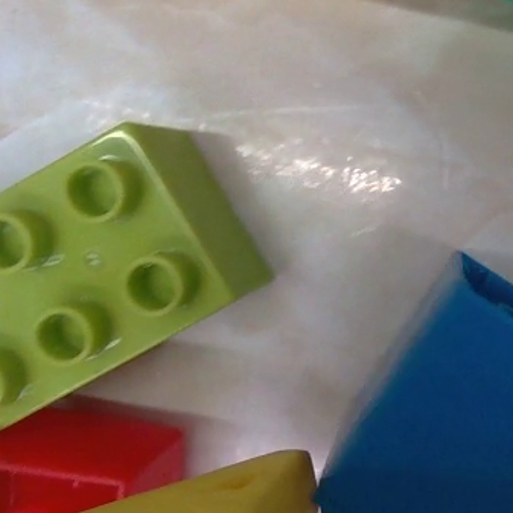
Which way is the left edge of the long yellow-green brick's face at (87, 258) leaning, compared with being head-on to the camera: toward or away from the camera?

away from the camera

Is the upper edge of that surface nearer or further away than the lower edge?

nearer

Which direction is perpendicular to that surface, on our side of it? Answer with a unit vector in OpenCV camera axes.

x=-0.34, y=0.14, z=-0.93

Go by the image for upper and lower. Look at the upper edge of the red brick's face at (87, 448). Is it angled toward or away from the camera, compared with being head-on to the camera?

away from the camera

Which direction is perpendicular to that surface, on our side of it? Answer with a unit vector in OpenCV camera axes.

x=0.16, y=-0.98, z=-0.11

